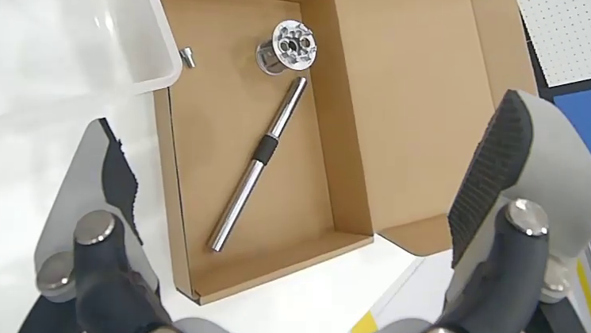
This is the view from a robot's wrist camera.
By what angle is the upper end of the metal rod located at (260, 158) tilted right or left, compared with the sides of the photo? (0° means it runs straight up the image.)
28 deg right.

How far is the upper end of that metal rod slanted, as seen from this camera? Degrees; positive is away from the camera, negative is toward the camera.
14

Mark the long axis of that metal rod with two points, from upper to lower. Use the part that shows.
(304, 76) and (212, 250)

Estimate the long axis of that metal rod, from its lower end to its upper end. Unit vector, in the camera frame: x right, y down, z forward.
[0.42, -0.87, 0.25]

